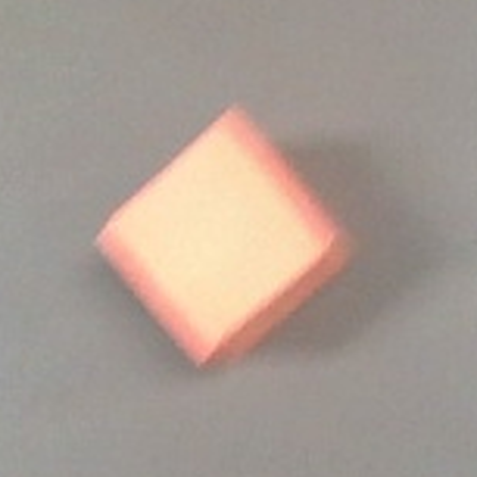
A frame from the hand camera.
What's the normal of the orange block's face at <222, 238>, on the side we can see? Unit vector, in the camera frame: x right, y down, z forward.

[-0.22, -0.09, -0.97]

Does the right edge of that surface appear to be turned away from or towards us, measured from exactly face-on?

towards

